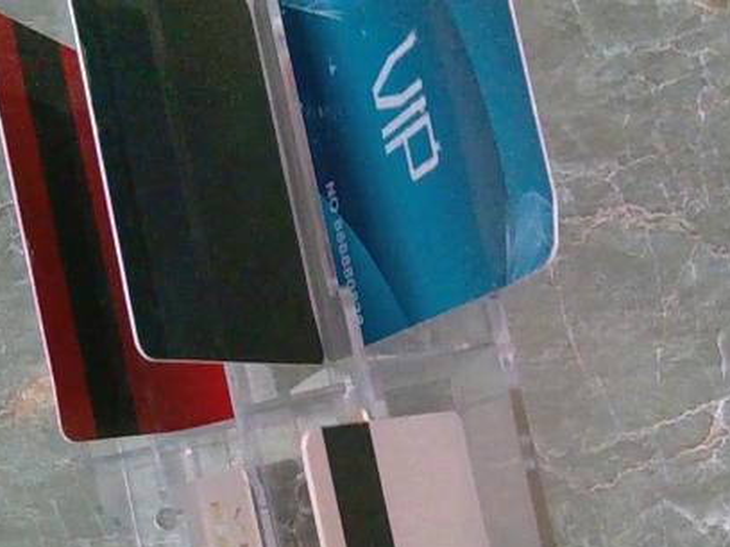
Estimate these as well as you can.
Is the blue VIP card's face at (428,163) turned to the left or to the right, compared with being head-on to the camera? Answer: Left
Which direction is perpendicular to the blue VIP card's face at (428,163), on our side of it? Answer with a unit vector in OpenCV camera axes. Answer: (-0.71, 0.00, -0.70)
